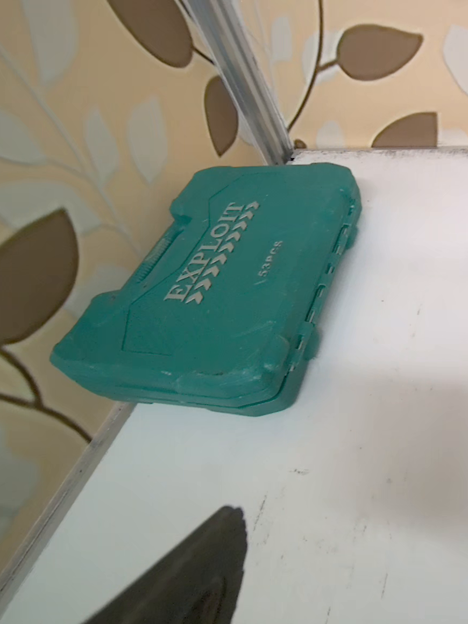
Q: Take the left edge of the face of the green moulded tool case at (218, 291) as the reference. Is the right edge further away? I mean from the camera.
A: no
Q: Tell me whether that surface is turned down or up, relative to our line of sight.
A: up
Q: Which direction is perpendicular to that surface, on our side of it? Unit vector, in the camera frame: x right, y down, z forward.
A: [-0.48, -0.60, -0.64]
